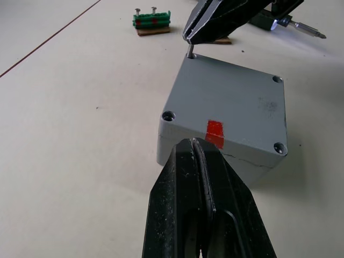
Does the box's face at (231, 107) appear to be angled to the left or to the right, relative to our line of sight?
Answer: Right.
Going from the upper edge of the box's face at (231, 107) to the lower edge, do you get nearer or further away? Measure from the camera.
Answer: Nearer.
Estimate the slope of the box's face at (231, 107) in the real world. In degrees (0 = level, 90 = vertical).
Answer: 1°.
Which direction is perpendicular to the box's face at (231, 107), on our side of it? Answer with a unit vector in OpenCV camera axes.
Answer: (0.12, -0.56, -0.82)
